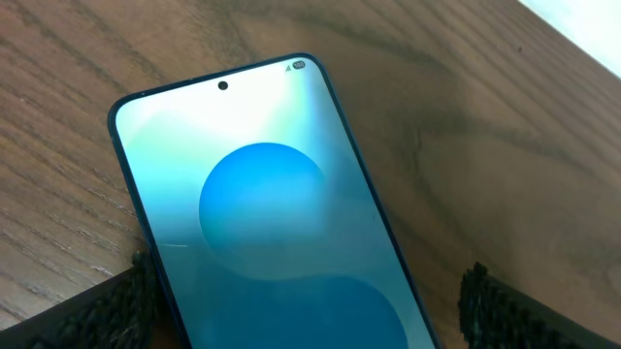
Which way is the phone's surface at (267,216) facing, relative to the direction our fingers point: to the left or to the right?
right
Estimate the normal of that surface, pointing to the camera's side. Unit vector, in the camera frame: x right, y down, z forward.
x=0.23, y=-0.19, z=-0.95
